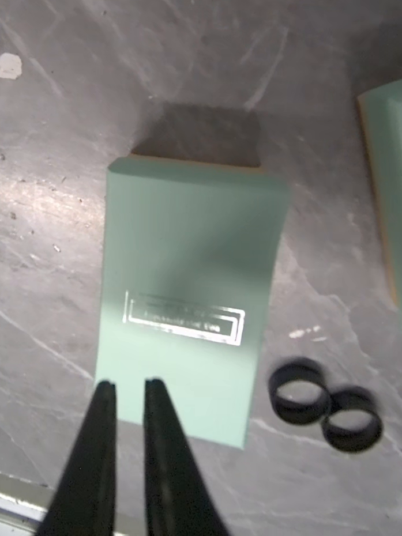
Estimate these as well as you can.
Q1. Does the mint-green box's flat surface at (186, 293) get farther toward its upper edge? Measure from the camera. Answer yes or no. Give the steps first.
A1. Normal (right, down, forward): [0.05, 0.45, -0.89]
Result: no

